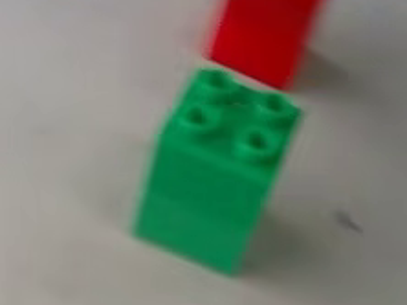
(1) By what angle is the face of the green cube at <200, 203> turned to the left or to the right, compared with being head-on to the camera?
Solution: 17° left
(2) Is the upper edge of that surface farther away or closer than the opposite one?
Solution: closer
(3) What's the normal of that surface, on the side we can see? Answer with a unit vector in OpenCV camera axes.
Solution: [-0.25, 0.46, -0.85]
